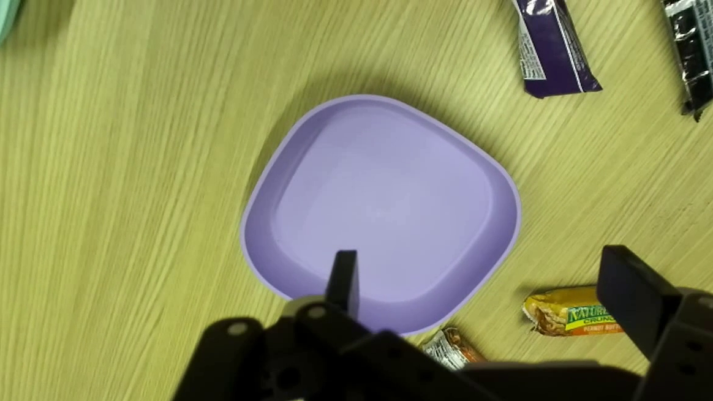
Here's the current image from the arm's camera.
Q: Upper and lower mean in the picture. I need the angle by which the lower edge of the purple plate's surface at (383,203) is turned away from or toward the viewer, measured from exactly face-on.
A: 27° away from the viewer.
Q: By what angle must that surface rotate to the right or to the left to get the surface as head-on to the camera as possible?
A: Turn it 1° to the right.
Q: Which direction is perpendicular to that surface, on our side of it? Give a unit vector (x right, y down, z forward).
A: [-0.06, 0.45, -0.89]
